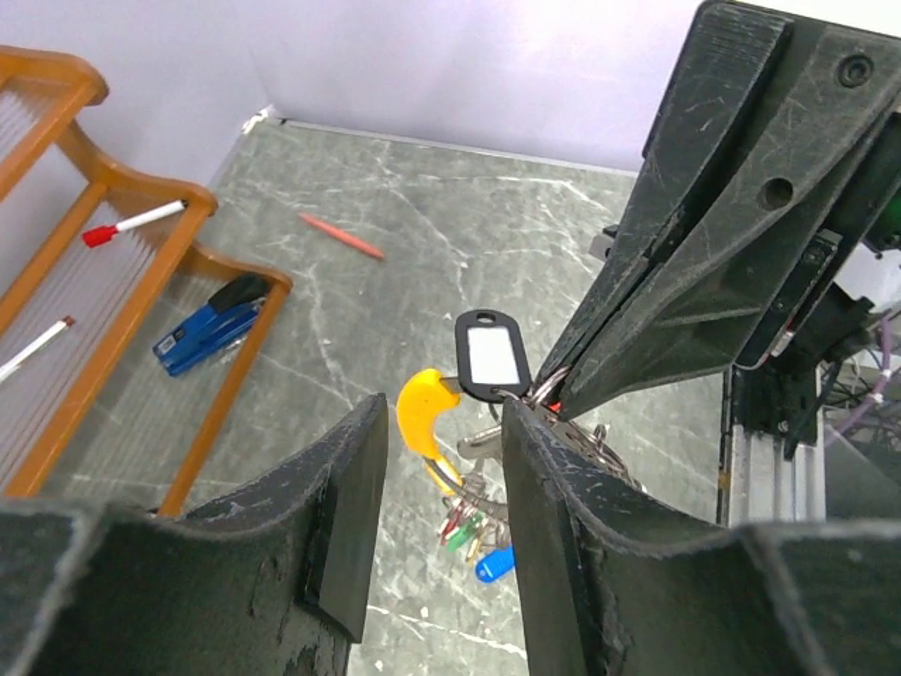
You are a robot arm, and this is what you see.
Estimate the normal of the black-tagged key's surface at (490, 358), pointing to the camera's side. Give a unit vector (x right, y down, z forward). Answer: [-0.07, -0.77, -0.64]
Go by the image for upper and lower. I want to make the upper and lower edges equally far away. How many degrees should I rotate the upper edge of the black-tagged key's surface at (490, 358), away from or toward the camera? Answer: Turn it 48 degrees toward the camera.
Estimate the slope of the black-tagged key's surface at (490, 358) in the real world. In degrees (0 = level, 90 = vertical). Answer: 21 degrees.
